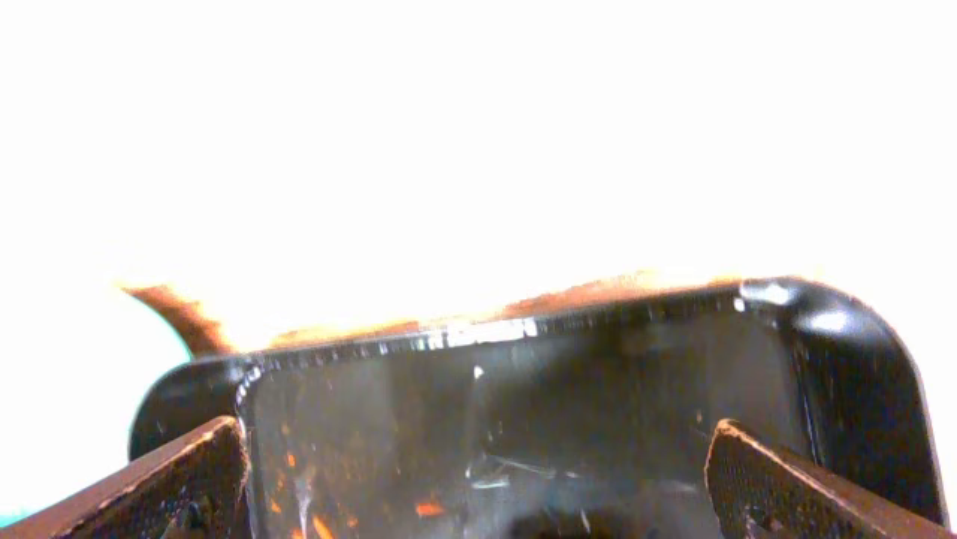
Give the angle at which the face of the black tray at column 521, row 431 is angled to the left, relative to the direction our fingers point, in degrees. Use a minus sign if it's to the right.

11

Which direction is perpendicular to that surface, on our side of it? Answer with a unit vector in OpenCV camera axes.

(-0.17, 0.01, -0.99)

